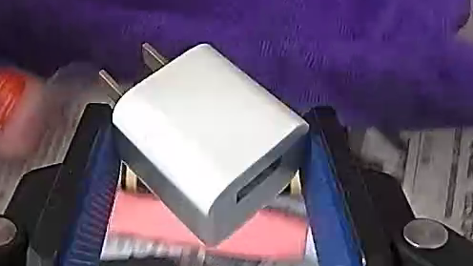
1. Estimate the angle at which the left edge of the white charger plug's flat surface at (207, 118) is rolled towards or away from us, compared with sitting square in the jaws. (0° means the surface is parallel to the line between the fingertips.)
away from us by 7°
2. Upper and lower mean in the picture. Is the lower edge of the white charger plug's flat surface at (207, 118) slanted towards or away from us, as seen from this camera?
towards us
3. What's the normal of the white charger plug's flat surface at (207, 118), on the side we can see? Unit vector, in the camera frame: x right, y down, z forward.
[-0.08, -0.58, -0.81]
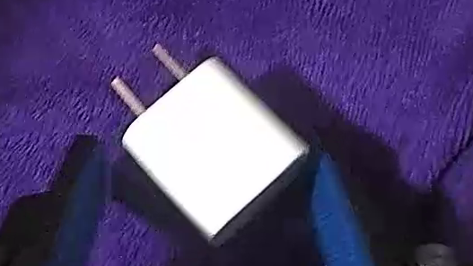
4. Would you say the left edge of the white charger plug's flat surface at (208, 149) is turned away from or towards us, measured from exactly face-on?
away from us
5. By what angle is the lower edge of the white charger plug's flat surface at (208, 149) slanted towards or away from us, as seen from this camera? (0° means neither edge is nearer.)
towards us by 13°
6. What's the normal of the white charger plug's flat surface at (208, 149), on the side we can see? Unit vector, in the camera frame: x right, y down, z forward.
[-0.14, -0.25, -0.96]
